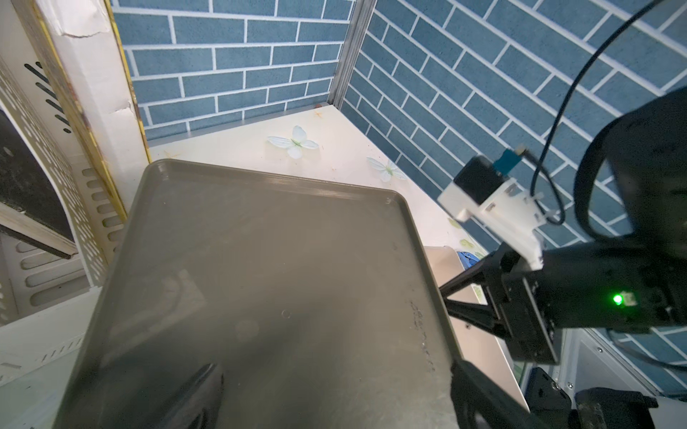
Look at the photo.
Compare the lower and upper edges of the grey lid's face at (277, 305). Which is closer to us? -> lower
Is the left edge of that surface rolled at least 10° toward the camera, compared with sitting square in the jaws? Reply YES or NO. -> YES
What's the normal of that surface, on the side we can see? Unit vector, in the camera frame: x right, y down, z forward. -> [0.33, -0.59, -0.73]
